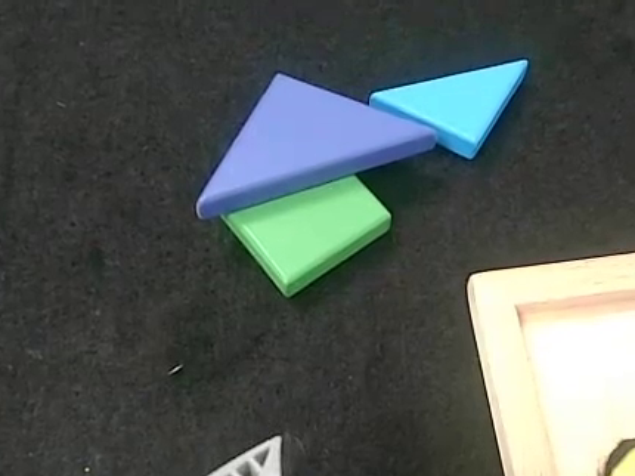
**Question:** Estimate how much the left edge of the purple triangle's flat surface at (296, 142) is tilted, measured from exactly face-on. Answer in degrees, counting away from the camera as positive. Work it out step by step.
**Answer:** Normal (right, down, forward): [-0.02, -0.47, -0.88]
Result: 4

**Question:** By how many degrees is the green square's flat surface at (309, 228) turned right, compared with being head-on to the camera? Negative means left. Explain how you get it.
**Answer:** Normal (right, down, forward): [-0.03, -0.46, -0.89]
Result: -3

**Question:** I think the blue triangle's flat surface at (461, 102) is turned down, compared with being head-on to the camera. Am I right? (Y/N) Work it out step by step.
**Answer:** Normal (right, down, forward): [-0.03, -0.47, -0.88]
Result: N

